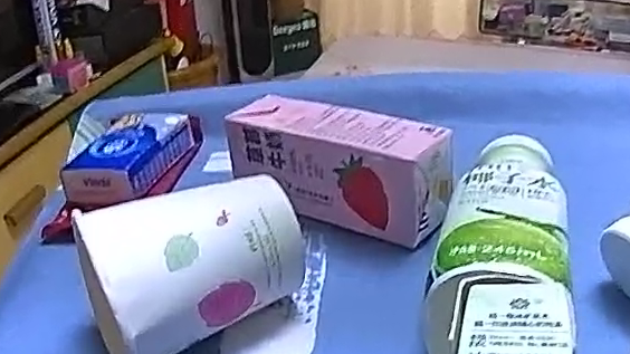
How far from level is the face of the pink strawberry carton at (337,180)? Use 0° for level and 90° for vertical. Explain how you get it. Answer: Normal (right, down, forward): [-0.63, 0.38, -0.68]
Up: [-0.10, -0.88, -0.47]
Result: 87 deg
